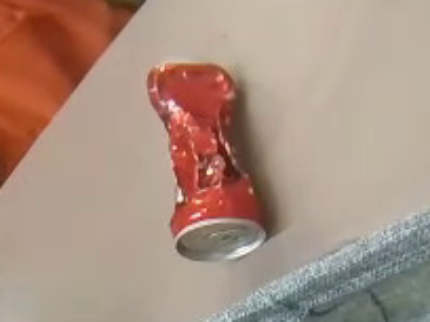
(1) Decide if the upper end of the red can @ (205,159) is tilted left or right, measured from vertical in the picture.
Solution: left
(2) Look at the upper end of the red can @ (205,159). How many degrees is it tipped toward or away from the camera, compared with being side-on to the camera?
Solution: away from the camera by 36 deg
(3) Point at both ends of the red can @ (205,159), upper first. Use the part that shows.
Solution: (186,60) and (221,260)
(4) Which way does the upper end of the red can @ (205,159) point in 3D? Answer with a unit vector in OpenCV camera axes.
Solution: (-0.12, -0.80, 0.58)
